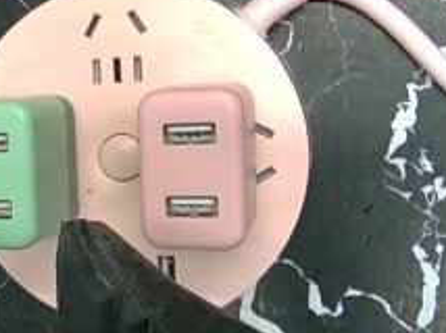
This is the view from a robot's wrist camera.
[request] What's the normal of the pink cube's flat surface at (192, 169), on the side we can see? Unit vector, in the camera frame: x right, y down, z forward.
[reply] x=-0.08, y=0.11, z=-0.99
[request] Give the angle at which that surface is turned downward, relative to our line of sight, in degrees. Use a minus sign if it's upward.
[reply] 7
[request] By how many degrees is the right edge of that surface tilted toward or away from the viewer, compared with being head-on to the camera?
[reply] toward the viewer by 7°
